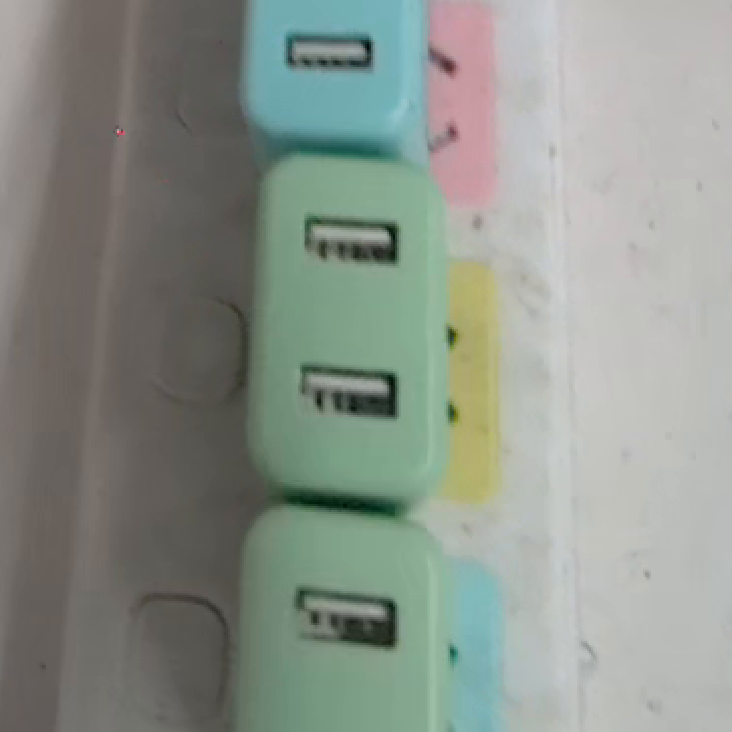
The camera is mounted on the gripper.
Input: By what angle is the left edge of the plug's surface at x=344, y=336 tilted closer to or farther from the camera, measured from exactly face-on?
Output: farther by 1 deg
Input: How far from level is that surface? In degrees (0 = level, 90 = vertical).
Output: 2 deg
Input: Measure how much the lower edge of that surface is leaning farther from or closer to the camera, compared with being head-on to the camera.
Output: closer by 5 deg
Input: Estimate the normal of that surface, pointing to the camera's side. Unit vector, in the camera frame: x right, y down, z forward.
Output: [0.00, -0.07, -1.00]
